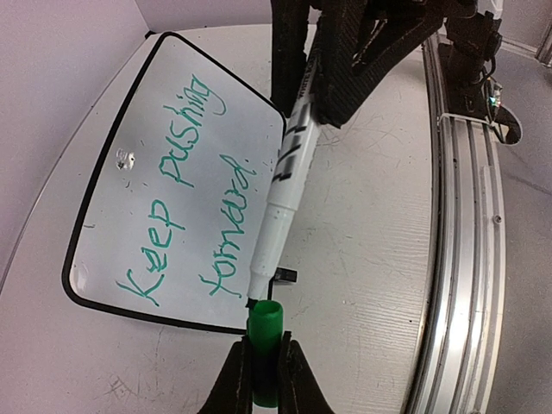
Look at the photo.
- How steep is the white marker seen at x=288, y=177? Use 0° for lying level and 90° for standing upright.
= 28°
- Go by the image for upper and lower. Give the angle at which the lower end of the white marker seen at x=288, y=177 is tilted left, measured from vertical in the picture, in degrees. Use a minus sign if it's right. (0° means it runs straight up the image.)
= 14
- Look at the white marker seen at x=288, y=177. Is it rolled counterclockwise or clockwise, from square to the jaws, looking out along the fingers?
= Clockwise
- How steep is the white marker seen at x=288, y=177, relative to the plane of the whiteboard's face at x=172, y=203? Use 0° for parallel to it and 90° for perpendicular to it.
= 27°
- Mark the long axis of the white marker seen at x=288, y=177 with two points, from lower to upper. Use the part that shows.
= x=256, y=300 and x=317, y=53
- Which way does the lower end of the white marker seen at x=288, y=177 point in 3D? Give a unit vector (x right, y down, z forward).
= x=-0.24, y=0.97, z=0.10
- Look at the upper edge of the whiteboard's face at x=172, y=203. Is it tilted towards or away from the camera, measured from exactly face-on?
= Away from the camera
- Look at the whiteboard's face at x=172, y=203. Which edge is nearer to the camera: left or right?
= The left edge
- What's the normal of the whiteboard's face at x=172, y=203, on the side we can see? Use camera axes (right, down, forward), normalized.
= x=0.73, y=-0.21, z=-0.64
